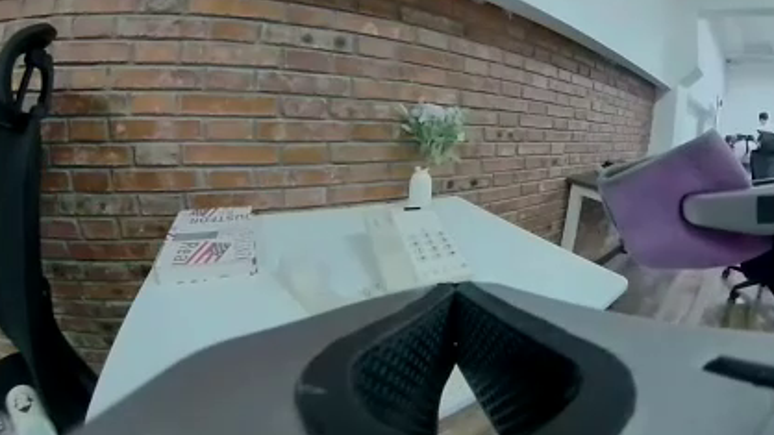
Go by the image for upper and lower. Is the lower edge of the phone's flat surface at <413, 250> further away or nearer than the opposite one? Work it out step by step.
Normal (right, down, forward): [0.06, -0.80, -0.60]
Result: Nearer

